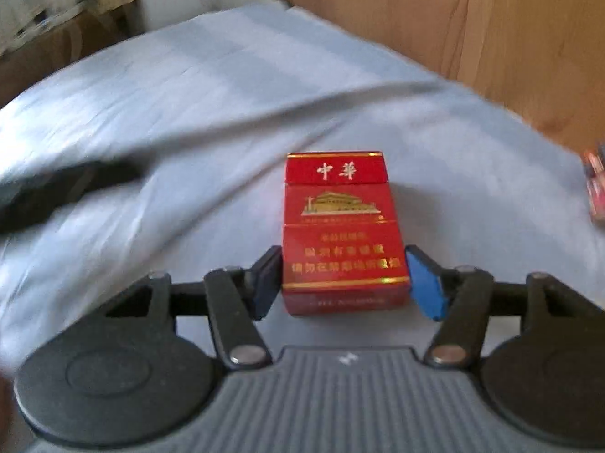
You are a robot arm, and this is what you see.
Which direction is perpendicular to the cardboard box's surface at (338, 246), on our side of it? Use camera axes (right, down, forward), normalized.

x=-0.07, y=-0.57, z=-0.82

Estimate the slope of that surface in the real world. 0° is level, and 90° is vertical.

3 deg

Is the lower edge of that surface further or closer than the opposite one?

closer

